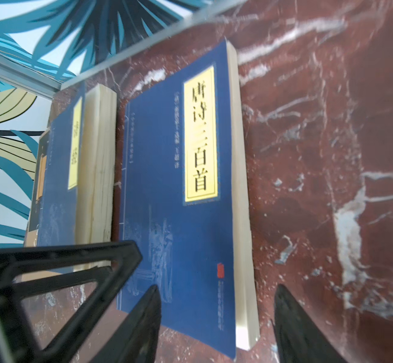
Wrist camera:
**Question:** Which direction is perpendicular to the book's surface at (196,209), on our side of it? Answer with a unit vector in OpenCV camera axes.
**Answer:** x=-0.67, y=-0.15, z=-0.73

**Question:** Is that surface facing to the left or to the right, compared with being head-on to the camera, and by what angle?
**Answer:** 42 degrees left

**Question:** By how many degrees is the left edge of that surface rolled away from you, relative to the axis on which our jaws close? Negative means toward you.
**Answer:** 37

